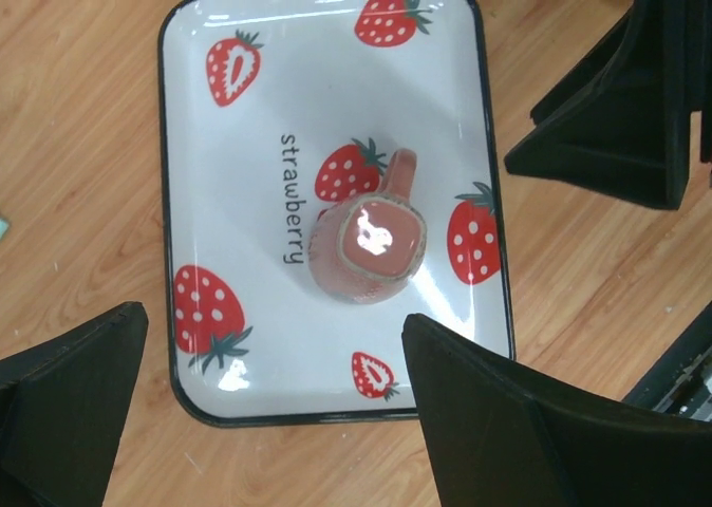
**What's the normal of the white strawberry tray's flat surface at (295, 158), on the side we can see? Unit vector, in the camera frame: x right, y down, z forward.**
x=0.13, y=-0.08, z=-0.99

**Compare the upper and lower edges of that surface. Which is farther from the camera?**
The upper edge

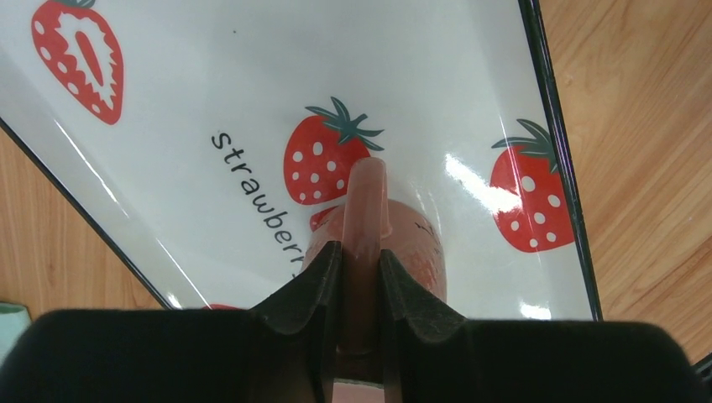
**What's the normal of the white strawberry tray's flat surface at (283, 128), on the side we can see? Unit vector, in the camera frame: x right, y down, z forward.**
x=-0.12, y=0.47, z=-0.87

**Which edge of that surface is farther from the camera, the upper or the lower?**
The lower edge

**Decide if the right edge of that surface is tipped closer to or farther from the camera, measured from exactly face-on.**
Closer

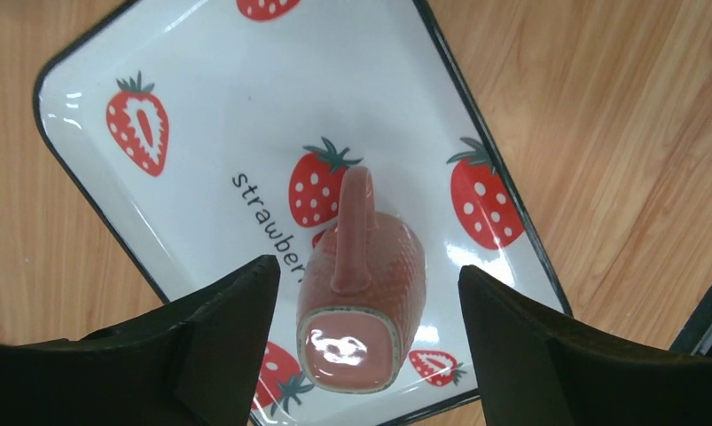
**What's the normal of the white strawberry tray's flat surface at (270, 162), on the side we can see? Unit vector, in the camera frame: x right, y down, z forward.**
x=-0.12, y=0.28, z=-0.95

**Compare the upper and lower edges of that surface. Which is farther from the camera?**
The lower edge

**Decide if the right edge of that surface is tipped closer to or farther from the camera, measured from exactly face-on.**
Closer

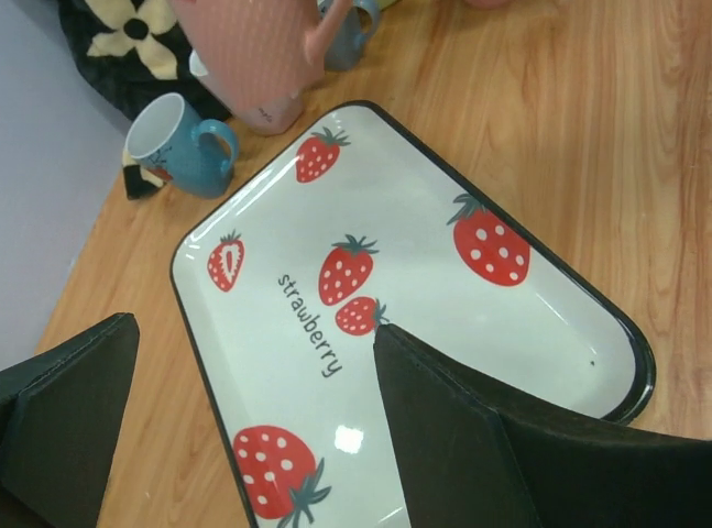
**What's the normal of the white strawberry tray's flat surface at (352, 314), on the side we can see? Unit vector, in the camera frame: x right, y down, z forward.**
x=-0.41, y=-0.44, z=-0.80

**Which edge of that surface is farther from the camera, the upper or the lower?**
The upper edge

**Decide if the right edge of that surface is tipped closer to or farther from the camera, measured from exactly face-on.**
Closer

